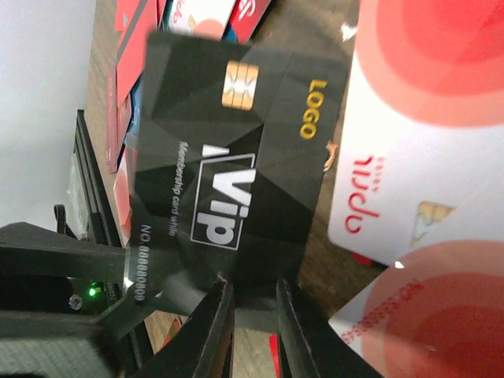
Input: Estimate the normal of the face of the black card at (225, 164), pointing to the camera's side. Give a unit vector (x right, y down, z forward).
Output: [-0.09, 0.23, -0.97]
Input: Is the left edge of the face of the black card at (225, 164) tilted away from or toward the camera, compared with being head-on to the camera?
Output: Away from the camera.
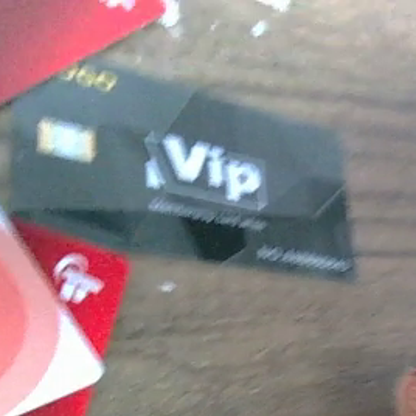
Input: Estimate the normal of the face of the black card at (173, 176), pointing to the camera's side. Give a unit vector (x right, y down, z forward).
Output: [0.31, -0.50, -0.81]
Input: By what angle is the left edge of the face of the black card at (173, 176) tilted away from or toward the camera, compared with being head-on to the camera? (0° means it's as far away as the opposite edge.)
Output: Toward the camera by 19 degrees.
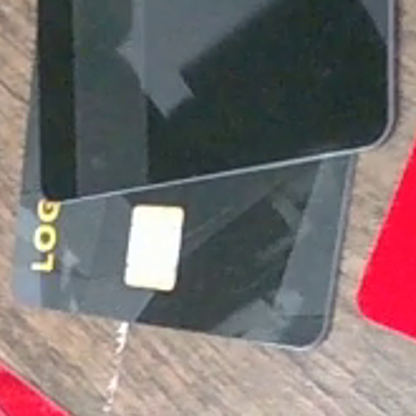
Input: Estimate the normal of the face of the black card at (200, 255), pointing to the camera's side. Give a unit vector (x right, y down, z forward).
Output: [-0.56, -0.11, -0.82]
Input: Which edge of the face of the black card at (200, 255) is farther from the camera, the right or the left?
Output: The left edge.
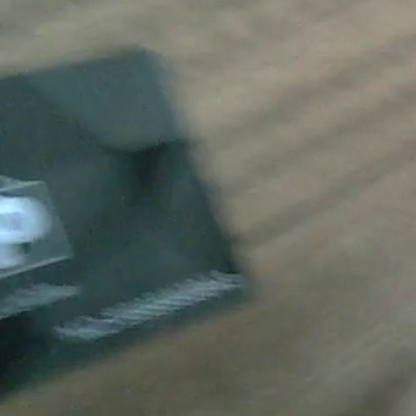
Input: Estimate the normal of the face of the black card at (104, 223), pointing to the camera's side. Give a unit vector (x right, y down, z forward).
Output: [0.02, -0.18, -0.98]
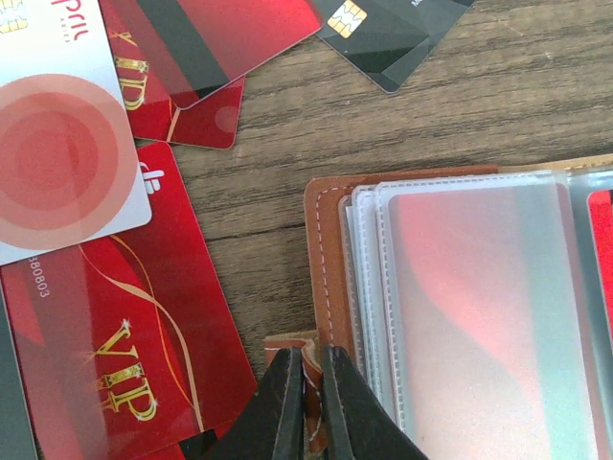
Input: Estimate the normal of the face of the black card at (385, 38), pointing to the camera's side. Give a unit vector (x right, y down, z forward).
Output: [0.01, -0.09, -1.00]
